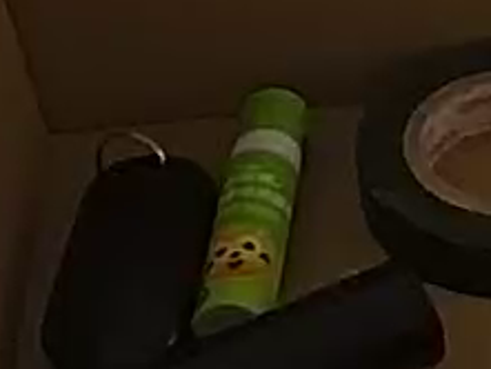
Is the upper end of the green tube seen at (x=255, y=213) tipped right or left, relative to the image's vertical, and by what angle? 11° right
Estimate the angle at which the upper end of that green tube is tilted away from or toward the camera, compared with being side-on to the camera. 45° away
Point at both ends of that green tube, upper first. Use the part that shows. (x=279, y=87) and (x=232, y=338)
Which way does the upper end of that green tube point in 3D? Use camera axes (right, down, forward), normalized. x=0.14, y=-0.69, z=0.71
